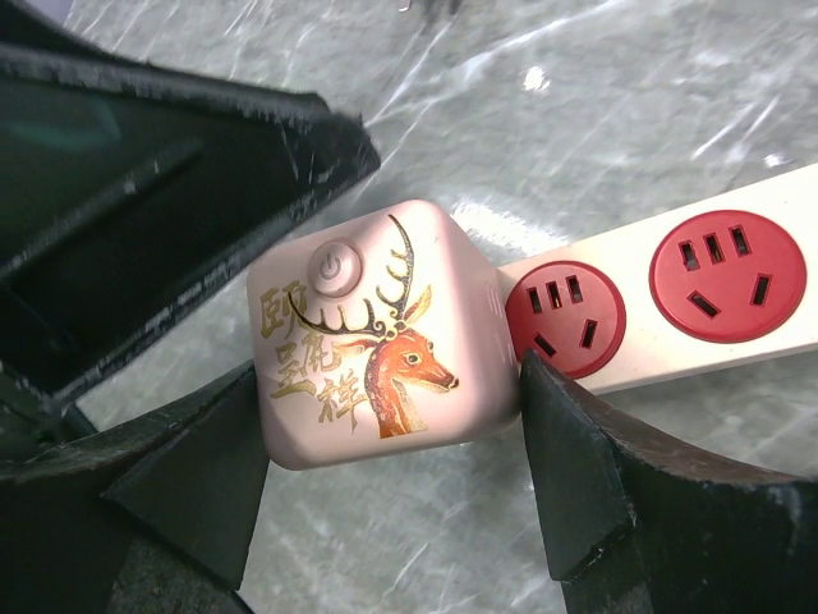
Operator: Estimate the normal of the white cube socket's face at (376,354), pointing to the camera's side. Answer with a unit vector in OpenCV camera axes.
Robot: [-0.30, -0.13, -0.95]
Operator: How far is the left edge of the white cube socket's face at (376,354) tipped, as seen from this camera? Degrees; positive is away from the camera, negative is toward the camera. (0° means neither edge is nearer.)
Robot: 21
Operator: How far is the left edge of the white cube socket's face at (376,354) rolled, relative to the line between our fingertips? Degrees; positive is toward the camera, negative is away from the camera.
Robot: -16
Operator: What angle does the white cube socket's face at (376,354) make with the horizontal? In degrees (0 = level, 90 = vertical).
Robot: 11 deg
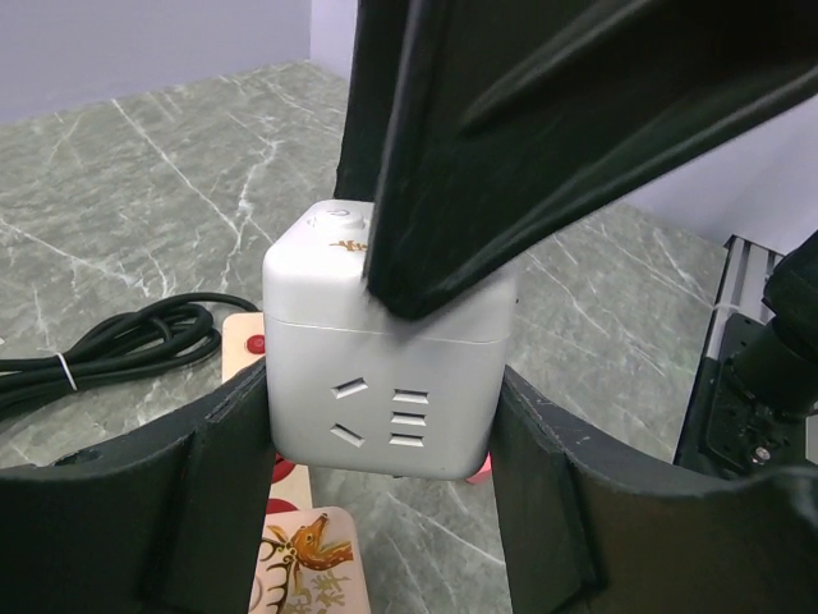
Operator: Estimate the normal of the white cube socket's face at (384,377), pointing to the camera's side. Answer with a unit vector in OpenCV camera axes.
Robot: [-0.08, 0.41, -0.91]
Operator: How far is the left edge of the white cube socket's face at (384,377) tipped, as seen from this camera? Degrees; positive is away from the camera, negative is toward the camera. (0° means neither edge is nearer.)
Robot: 8
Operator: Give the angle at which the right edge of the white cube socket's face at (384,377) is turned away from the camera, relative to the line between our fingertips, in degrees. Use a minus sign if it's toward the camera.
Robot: -4
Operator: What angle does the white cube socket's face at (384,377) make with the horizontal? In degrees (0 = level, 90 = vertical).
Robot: 73 deg
